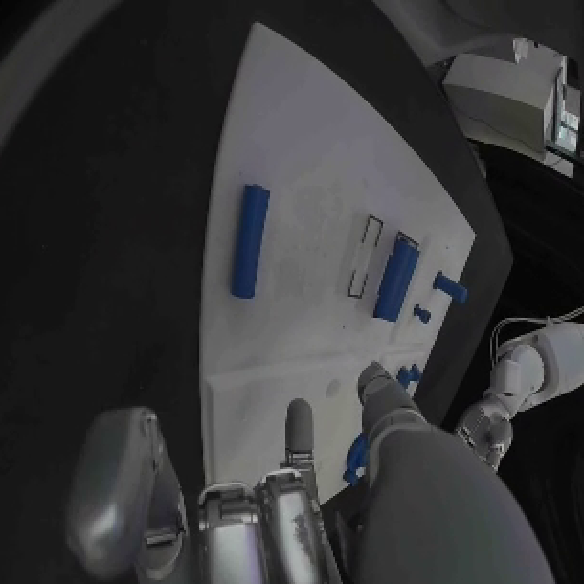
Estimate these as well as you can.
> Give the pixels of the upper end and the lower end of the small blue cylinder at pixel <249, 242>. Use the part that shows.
<258, 186> and <242, 298>
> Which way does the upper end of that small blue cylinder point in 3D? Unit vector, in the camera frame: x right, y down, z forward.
[0.20, -0.95, -0.22]
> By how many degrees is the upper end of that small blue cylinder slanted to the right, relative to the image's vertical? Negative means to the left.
8
